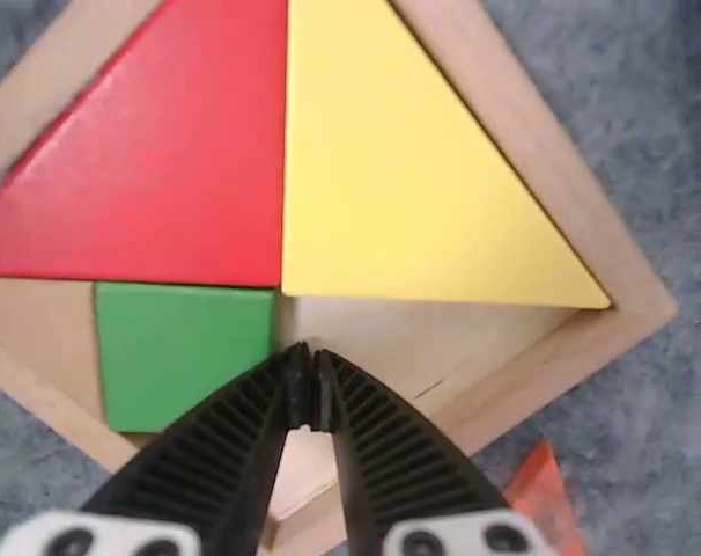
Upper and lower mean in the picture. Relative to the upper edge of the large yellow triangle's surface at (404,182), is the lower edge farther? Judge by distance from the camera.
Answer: yes
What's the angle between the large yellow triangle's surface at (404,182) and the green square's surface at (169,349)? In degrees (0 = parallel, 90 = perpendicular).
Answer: 0°
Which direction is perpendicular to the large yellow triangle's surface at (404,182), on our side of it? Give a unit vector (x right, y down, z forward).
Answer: [0.05, 0.35, -0.93]
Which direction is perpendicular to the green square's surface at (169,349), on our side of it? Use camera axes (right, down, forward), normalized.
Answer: [0.05, 0.35, -0.93]
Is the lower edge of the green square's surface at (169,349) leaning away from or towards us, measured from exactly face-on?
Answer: away
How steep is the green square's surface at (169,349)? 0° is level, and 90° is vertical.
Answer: 1°
